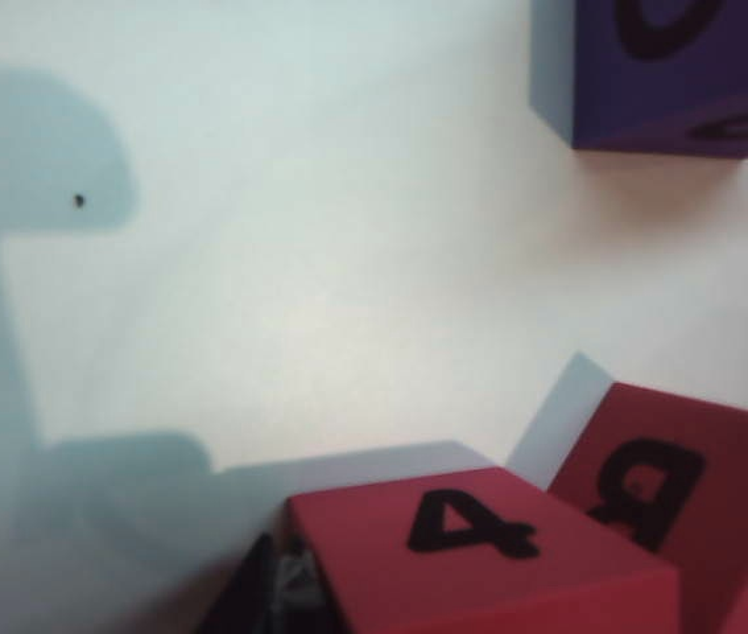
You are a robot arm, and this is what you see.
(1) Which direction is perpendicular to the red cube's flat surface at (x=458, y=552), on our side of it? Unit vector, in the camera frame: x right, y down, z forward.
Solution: (-0.04, -1.00, -0.07)
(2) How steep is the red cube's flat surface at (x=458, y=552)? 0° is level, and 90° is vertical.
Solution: 90°
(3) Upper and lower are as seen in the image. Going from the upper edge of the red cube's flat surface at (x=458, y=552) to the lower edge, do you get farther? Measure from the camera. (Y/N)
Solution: N
